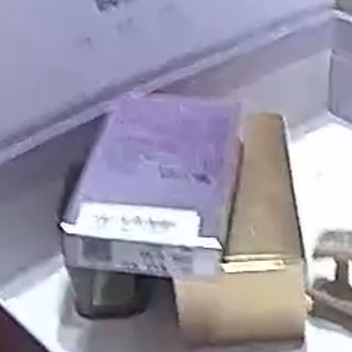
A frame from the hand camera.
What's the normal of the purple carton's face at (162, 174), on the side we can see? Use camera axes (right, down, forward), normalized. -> x=0.04, y=-0.83, z=-0.56
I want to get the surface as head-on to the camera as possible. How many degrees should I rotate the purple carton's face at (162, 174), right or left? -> Turn it 3° left
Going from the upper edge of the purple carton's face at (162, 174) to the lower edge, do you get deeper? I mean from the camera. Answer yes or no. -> No
